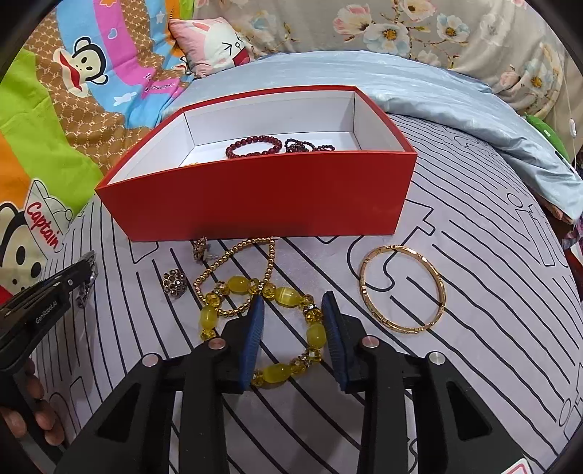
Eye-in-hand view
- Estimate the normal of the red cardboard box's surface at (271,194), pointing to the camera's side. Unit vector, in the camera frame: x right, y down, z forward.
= (-0.04, 0.78, -0.63)
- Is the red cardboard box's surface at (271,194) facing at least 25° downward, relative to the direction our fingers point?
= Yes
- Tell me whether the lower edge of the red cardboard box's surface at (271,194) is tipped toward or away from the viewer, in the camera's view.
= Away
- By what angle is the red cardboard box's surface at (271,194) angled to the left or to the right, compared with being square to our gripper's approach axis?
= 3° left
